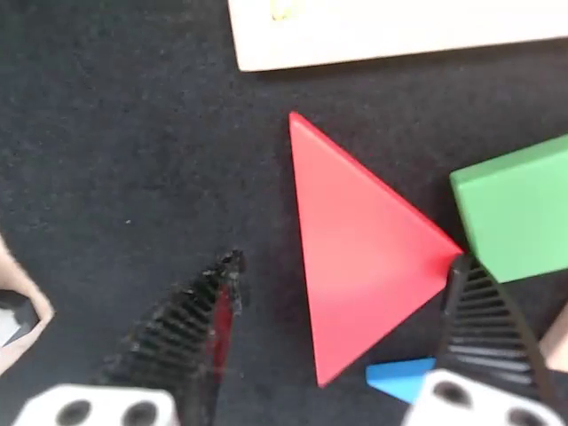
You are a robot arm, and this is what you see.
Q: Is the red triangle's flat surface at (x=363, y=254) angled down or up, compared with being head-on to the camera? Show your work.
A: Normal (right, down, forward): x=-0.16, y=0.44, z=-0.88
Result: Down.
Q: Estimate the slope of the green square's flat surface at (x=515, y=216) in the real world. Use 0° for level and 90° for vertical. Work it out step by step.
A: Normal (right, down, forward): x=-0.19, y=0.42, z=-0.89
Up: x=-0.16, y=0.47, z=-0.87
Result: 3 degrees.
